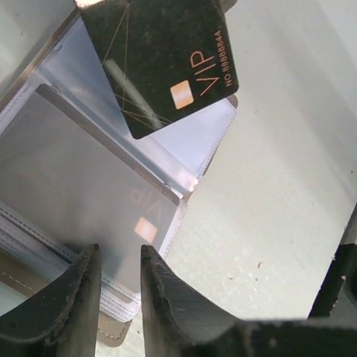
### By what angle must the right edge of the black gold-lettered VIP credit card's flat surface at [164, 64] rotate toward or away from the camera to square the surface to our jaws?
turn it toward the camera by 11°

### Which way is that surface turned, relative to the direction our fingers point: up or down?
up

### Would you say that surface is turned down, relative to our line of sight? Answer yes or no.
yes

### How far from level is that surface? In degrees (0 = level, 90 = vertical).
39°

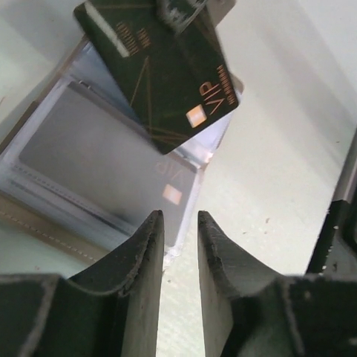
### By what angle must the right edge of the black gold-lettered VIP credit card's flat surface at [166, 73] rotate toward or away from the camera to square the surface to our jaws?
turn it toward the camera by 21°

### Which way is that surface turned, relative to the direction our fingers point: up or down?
up

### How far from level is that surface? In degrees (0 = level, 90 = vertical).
47°

